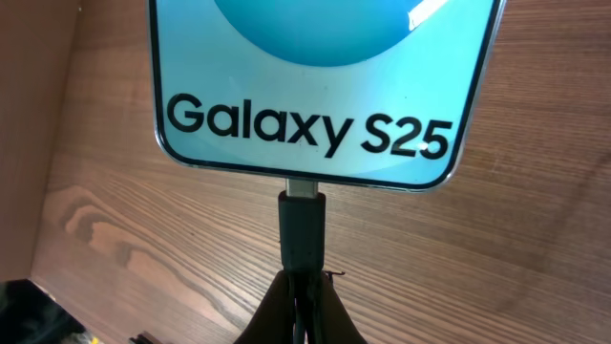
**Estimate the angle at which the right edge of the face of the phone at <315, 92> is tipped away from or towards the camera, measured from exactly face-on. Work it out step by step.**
Normal (right, down, forward): x=-0.05, y=0.32, z=-0.95
Result: 1° towards the camera

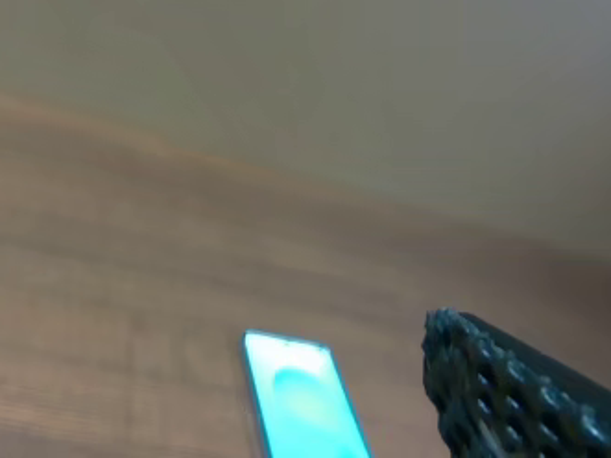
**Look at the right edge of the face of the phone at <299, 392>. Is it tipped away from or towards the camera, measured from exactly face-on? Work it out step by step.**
Normal (right, down, forward): x=0.40, y=-0.78, z=-0.48
Result: Away from the camera

